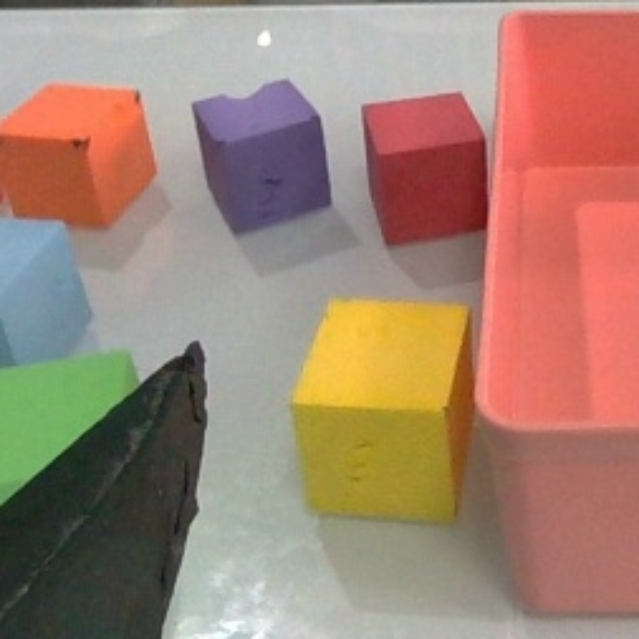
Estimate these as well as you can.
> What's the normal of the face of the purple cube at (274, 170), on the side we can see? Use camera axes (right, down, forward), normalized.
[0.39, 0.57, -0.72]
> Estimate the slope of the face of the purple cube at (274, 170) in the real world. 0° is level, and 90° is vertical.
89°
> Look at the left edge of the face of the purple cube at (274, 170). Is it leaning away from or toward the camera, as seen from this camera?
toward
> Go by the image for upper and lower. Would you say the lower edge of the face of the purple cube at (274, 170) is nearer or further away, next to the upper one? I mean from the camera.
further away
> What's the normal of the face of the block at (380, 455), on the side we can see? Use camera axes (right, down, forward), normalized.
[-0.24, 0.64, -0.73]
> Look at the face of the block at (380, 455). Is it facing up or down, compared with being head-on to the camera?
down
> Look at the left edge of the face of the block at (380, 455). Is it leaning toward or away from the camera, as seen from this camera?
away
